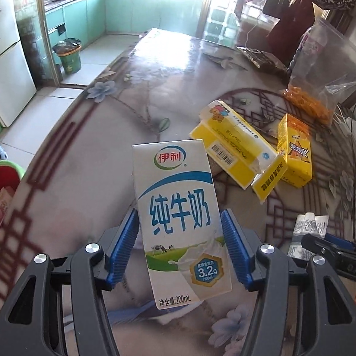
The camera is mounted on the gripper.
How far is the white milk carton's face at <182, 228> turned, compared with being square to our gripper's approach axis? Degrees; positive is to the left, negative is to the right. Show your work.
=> Normal (right, down, forward): x=0.14, y=-0.26, z=-0.96
Fingers: x=0.00, y=-0.32, z=0.95
Result: -9
